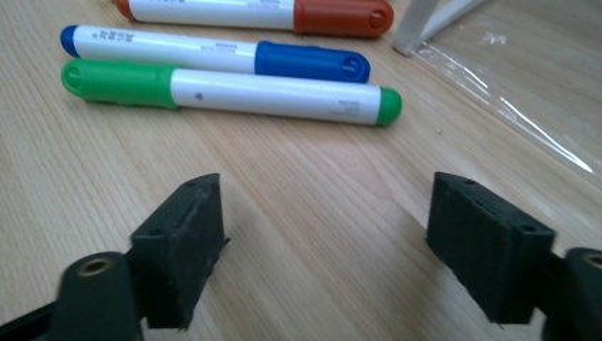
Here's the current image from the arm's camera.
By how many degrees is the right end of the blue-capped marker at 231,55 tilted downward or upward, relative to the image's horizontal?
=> down by 6 degrees
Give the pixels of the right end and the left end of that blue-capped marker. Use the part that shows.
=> 370,70 and 61,38
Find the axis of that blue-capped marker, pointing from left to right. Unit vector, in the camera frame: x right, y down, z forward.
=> [0.99, 0.13, -0.06]
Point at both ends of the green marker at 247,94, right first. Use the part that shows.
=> 401,107 and 63,79
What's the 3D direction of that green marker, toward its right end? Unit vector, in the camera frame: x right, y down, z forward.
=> [0.99, 0.09, -0.04]
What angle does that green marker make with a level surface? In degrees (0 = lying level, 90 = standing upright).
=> 0 degrees
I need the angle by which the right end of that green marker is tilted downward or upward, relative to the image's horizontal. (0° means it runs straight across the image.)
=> down by 5 degrees
